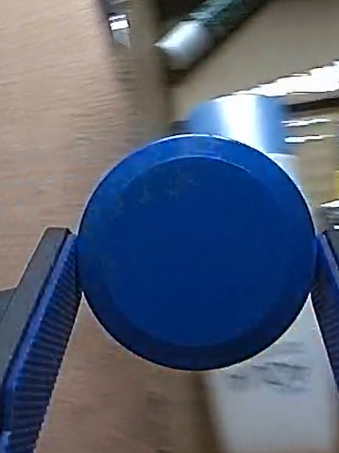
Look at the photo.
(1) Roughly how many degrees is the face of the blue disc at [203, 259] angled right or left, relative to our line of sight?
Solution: 2 deg left
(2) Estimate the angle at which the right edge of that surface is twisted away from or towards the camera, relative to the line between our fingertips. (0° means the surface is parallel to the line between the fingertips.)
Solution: 3 deg towards
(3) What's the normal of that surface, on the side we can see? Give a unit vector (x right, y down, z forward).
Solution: [-0.09, -0.01, -1.00]
